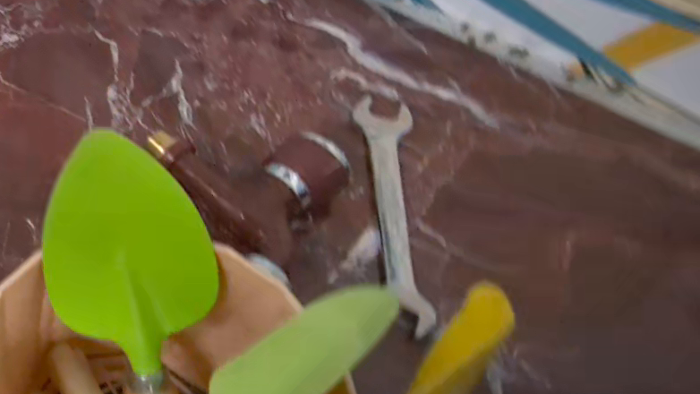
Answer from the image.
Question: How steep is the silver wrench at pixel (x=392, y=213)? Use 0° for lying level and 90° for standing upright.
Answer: 1 degree

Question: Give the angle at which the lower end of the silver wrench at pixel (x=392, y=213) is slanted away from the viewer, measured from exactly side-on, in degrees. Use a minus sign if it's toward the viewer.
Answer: -31

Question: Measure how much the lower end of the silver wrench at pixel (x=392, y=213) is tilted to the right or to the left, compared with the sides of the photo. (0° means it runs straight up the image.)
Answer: right by 8 degrees

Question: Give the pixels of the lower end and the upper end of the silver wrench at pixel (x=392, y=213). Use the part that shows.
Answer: (x=410, y=338) and (x=375, y=94)

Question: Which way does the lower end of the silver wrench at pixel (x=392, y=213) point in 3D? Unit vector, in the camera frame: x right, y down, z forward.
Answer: x=0.05, y=0.85, z=-0.52

